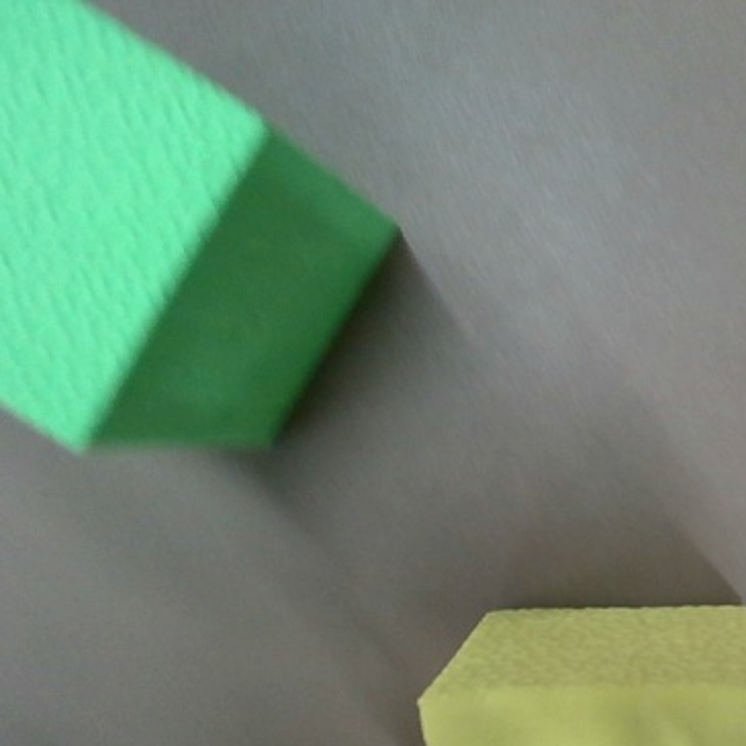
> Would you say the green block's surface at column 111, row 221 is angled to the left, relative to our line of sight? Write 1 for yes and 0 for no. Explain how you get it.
Normal (right, down, forward): [-0.34, -0.05, -0.94]
Result: 1
